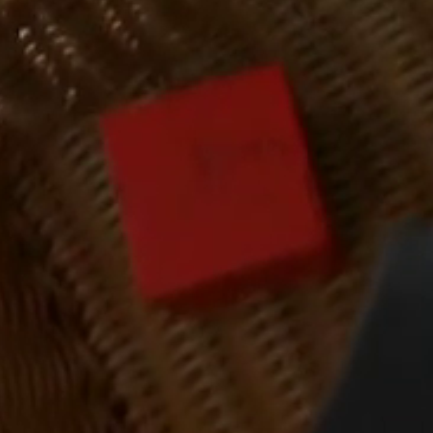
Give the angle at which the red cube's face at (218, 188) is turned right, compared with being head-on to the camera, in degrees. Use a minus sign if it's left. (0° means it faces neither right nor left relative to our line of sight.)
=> -10
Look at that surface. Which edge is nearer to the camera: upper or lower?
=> lower
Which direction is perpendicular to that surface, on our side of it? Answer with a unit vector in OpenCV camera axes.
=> [-0.17, -0.17, -0.97]
